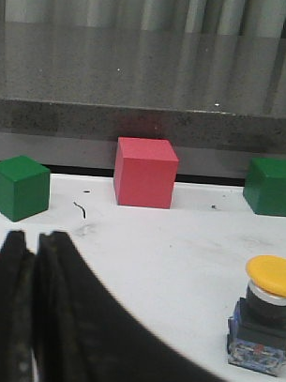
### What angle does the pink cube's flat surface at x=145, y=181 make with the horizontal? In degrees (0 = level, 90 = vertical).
90 degrees

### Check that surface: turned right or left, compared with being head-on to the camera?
right

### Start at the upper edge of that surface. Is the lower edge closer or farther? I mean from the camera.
farther

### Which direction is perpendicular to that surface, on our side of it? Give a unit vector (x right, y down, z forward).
x=0.12, y=0.47, z=-0.87

